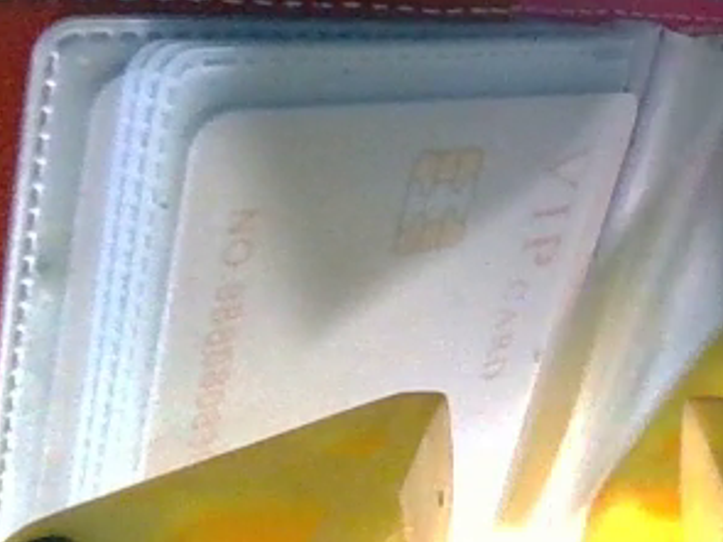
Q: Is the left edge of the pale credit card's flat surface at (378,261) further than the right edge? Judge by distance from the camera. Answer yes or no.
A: no
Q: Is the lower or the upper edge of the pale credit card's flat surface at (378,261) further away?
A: the lower edge
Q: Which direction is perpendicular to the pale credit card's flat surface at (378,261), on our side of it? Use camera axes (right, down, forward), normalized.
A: (0.54, 0.52, -0.66)
